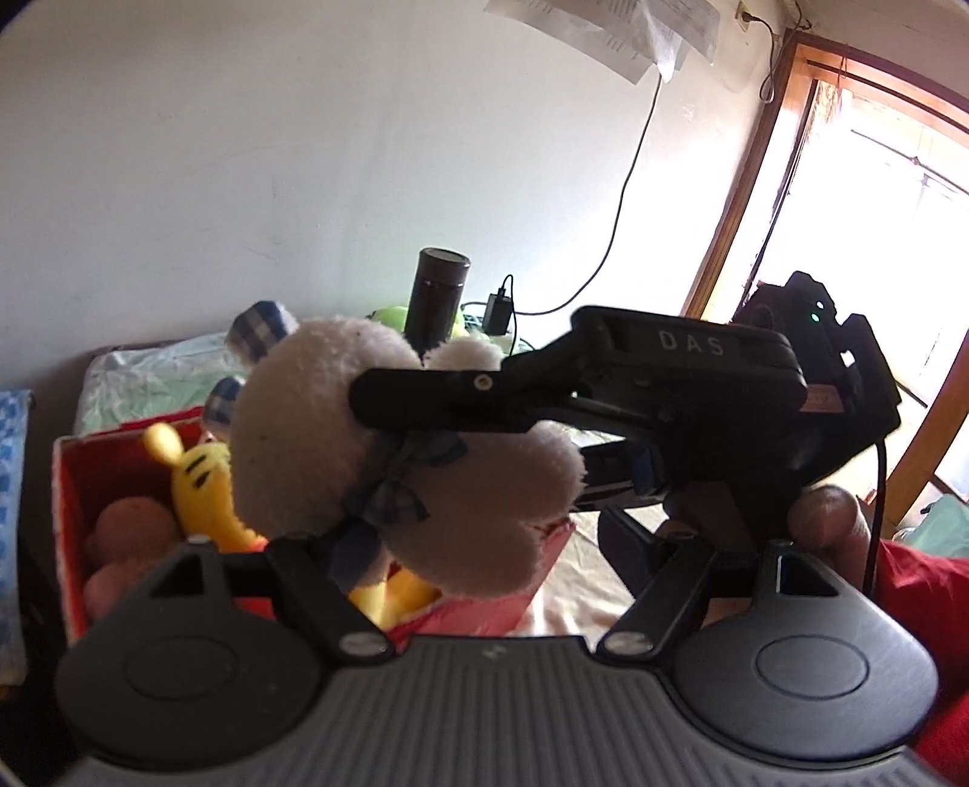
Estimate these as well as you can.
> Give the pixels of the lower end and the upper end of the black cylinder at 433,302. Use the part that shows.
420,354 and 447,250
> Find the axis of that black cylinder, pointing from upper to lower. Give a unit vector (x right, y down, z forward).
x=-0.28, y=0.84, z=0.47
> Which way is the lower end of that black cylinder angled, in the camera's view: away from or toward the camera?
away
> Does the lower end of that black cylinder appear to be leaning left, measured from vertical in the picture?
yes
